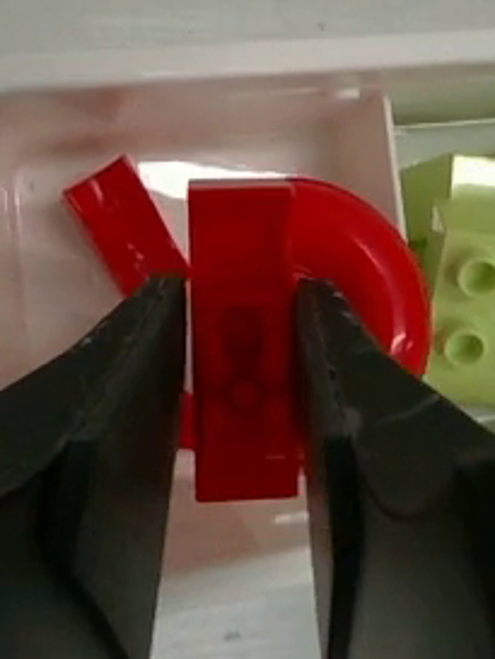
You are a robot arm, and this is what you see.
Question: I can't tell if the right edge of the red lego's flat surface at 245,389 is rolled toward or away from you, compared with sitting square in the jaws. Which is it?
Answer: Away

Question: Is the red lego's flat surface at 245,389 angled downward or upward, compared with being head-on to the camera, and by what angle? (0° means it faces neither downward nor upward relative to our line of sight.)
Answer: 9° down

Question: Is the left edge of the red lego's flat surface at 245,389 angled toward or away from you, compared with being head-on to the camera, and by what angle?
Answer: 7° toward

